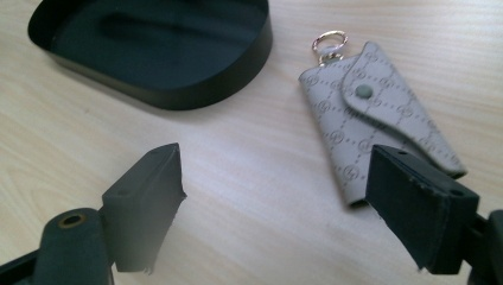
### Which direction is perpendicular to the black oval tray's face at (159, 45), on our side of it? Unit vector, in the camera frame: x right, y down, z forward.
(-0.21, -0.45, -0.87)

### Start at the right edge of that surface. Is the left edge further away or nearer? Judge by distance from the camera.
further away

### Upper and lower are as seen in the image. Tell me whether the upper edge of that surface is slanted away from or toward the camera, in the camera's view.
away

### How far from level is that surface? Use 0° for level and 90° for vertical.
1°

